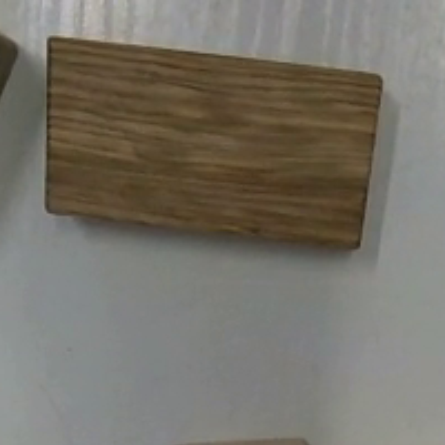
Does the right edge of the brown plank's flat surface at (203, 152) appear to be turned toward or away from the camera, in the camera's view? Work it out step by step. Normal (right, down, forward): [-0.13, 0.04, -0.99]
Result: Toward.
